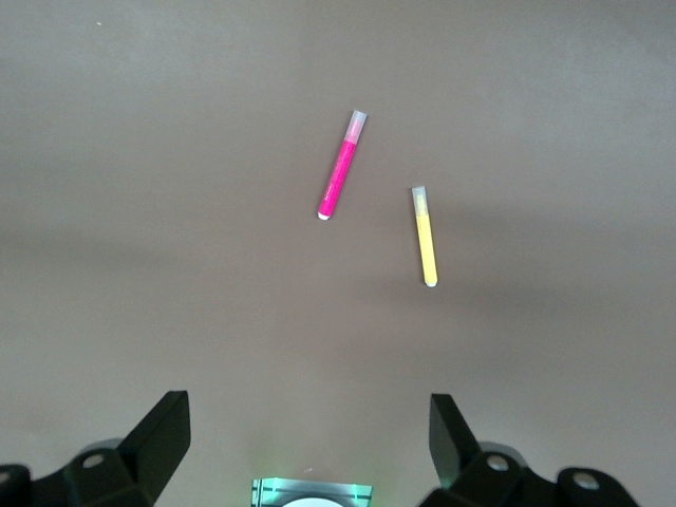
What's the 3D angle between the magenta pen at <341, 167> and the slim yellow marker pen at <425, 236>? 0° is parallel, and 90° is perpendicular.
31°.
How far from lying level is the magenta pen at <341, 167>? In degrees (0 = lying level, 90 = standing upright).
1°.
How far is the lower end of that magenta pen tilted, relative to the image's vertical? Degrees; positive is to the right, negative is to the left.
-19
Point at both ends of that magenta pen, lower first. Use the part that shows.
<322, 219> and <361, 111>
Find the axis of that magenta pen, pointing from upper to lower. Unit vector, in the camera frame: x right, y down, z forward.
(-0.33, 0.89, 0.32)
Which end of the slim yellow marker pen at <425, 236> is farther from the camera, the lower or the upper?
The lower end.
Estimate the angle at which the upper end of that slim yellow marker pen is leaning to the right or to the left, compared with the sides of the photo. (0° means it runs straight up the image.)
8° to the left.
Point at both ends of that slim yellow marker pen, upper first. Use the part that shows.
<418, 186> and <431, 286>
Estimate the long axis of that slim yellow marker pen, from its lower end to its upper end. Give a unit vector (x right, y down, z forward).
(-0.19, -0.93, -0.31)
